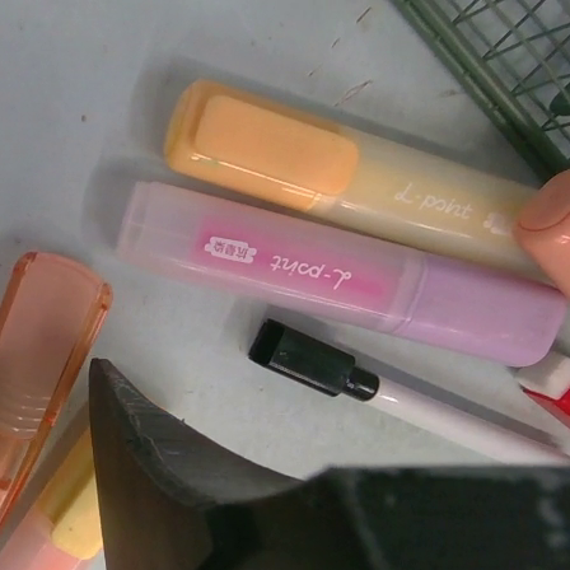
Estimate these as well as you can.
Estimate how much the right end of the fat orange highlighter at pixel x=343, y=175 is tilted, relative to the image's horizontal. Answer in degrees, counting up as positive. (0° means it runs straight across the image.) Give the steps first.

Ends: right x=563, y=253; left x=173, y=114
Result: -20

